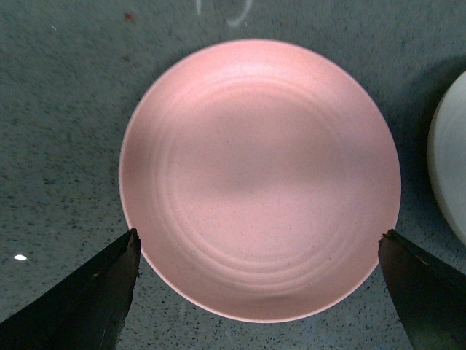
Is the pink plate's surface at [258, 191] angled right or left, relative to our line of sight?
Right
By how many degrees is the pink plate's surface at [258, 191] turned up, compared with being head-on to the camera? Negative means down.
10
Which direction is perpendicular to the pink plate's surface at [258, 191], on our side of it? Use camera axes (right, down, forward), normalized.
x=0.08, y=-0.23, z=-0.97
